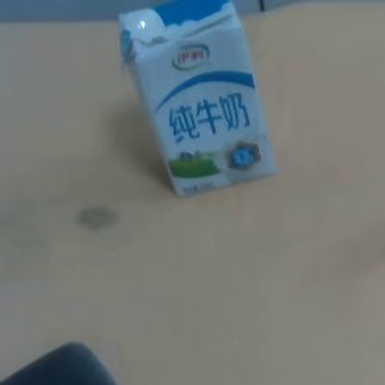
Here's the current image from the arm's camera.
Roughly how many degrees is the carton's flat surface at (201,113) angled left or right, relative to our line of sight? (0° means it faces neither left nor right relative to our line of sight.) 9° right.
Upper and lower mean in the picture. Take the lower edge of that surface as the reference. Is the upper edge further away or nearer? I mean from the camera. Nearer.
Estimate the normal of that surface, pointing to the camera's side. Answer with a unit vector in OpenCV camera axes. (0.12, 0.61, -0.78)
